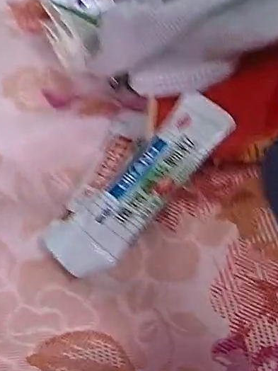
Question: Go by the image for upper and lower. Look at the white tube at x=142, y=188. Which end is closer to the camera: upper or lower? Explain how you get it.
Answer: Ends: upper x=218, y=104; lower x=61, y=268
Axis, lower to upper (right, down, forward): (0.68, -0.72, 0.14)
Result: Lower

